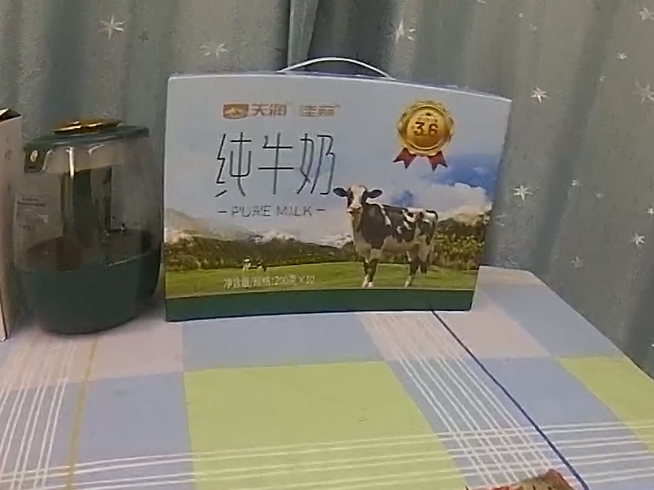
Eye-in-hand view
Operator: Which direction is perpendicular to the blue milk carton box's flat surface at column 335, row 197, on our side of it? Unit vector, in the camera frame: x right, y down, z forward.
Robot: (0.21, 0.26, -0.94)
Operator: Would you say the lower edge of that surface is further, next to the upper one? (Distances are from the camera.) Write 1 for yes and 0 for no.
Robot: 1
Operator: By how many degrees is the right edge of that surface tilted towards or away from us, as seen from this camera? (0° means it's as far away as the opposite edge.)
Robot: 13 degrees away
